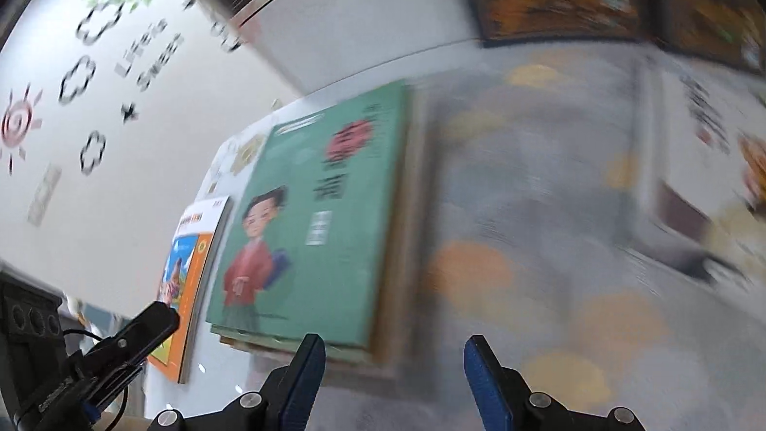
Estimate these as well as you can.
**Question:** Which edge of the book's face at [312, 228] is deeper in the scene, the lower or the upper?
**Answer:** The upper edge.

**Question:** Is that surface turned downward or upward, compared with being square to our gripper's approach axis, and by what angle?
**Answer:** 38° upward.

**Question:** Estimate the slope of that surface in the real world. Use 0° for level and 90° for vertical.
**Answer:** 4°.

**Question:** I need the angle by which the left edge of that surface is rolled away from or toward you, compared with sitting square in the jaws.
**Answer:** 24° away from me.

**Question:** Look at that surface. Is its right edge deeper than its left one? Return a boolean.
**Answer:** False

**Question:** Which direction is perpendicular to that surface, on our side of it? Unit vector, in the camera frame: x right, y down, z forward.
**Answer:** (-0.43, -0.49, -0.76)

